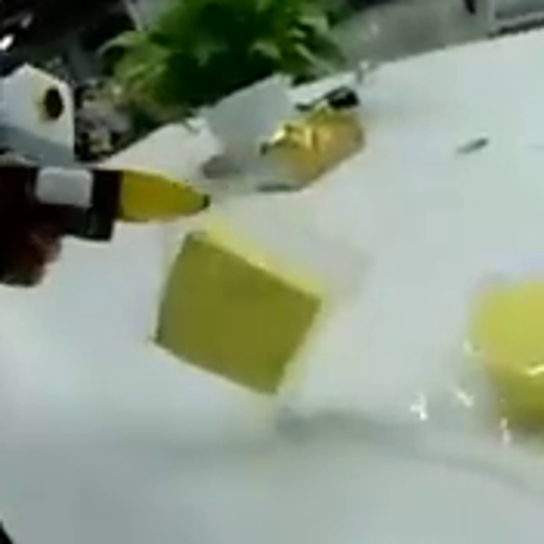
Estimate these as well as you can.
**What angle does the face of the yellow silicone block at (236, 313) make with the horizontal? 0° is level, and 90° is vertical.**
67°

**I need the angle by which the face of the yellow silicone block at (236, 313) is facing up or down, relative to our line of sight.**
7° down

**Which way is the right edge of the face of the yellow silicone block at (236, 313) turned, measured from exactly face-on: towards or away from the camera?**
towards the camera

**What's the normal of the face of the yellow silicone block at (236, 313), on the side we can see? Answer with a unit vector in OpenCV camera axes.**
[-0.23, 0.06, -0.97]

